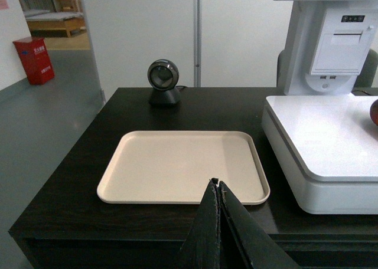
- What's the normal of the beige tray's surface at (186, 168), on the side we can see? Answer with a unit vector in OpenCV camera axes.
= x=-0.03, y=-0.84, z=-0.54
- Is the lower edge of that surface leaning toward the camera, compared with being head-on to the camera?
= yes
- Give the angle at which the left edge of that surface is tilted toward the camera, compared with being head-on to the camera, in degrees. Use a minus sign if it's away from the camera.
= -3
